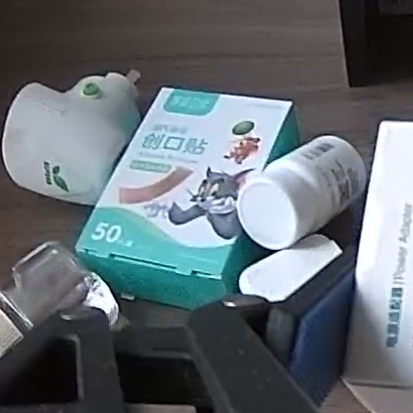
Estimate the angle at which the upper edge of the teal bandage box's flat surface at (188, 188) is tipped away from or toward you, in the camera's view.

43° away

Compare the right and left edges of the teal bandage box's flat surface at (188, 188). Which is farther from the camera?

Left

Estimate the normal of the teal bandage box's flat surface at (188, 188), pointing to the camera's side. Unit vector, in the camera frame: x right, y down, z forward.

(-0.24, -0.64, -0.73)

